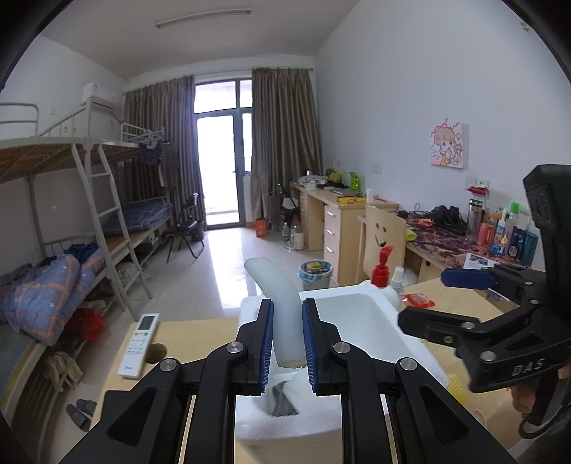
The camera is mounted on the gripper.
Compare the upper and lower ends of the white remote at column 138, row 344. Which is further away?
upper

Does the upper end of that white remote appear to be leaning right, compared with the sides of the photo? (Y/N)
Y

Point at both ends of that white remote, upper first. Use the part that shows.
column 153, row 310 and column 126, row 379

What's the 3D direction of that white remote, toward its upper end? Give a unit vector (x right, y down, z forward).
[-0.19, -0.31, 0.93]

